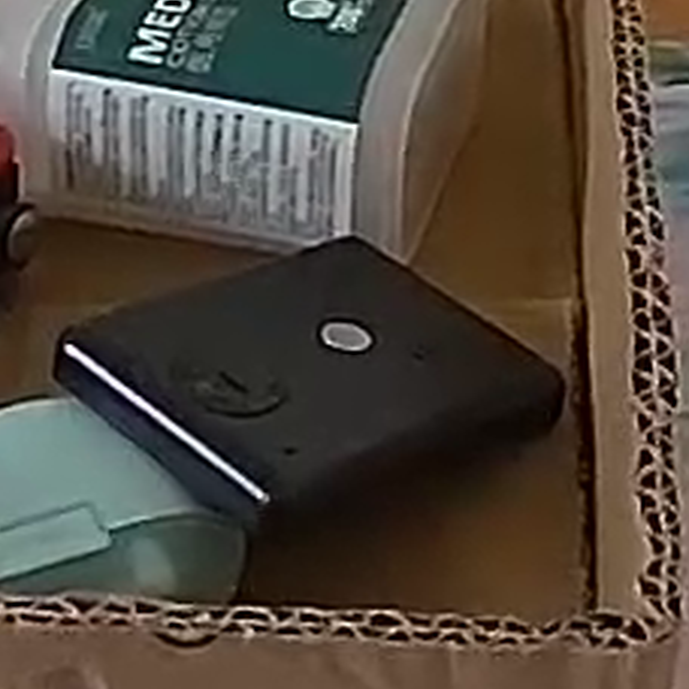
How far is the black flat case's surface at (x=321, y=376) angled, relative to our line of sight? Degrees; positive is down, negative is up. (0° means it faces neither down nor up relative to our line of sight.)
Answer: -55
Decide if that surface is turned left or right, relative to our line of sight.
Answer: Right
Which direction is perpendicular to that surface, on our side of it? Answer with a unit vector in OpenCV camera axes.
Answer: [0.19, -0.81, -0.55]
